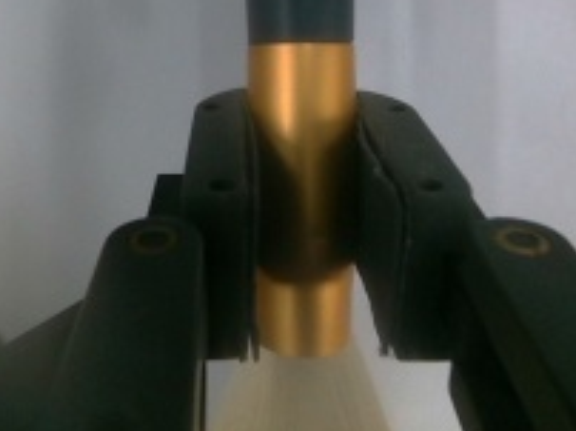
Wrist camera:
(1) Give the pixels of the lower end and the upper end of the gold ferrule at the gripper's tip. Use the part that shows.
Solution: (304, 356) and (303, 44)
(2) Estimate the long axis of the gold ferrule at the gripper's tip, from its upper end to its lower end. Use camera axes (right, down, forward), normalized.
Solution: (0.00, 0.97, 0.26)
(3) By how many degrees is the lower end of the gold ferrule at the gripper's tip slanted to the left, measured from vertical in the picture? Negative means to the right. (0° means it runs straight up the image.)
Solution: 0
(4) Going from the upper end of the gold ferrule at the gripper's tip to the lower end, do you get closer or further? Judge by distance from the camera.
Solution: Further
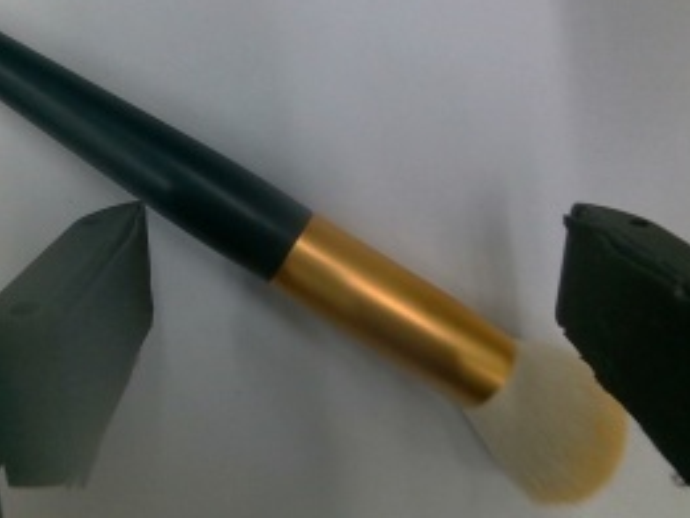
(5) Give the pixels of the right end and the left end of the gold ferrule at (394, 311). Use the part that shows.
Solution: (503, 383) and (294, 245)
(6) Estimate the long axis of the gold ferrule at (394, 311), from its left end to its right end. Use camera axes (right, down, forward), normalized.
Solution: (0.83, 0.55, 0.08)
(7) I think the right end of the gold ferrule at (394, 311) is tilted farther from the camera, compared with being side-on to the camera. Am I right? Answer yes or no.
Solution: Yes
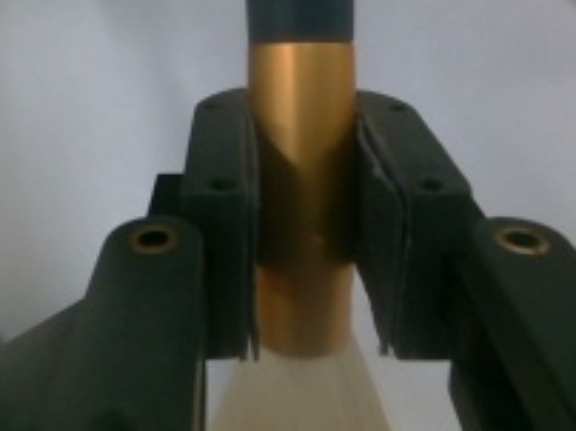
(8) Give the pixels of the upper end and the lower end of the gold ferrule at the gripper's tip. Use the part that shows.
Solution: (304, 43) and (307, 354)
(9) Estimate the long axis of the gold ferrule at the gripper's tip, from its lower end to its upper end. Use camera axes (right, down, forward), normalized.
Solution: (-0.01, -0.92, -0.39)
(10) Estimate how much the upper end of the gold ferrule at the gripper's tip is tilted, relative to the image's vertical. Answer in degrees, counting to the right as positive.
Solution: -1
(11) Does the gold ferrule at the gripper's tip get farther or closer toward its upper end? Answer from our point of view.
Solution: Closer
